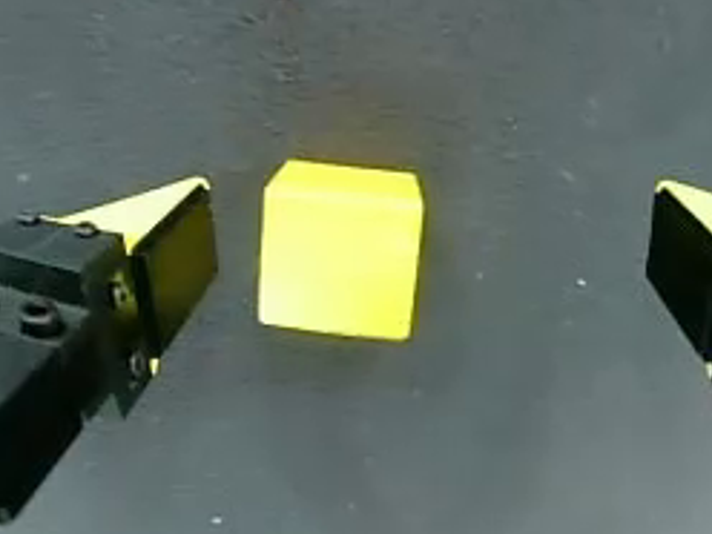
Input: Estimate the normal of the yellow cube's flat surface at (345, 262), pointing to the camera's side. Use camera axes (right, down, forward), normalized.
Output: x=-0.02, y=0.33, z=-0.95
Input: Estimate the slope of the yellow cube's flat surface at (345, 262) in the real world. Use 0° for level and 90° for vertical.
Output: 4 degrees
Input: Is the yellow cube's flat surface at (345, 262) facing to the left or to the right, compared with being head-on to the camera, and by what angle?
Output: Left by 2 degrees
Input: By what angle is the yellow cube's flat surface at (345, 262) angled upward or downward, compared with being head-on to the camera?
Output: Down by 19 degrees
